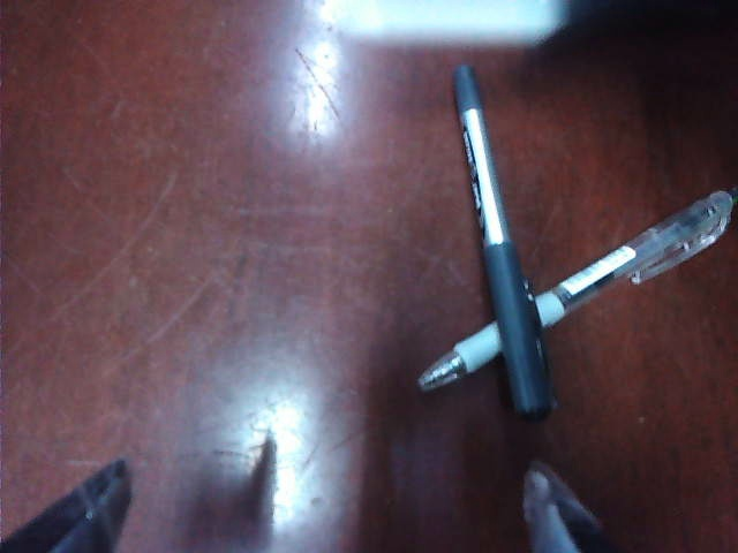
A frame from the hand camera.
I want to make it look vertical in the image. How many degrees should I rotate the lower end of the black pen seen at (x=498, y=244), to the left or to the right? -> Turn it 13° left
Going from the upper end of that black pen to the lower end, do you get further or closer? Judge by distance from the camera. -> Closer
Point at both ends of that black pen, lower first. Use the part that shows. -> (x=538, y=419) and (x=459, y=67)
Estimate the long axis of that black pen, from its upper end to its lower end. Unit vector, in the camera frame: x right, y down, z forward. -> (0.11, 0.92, -0.37)
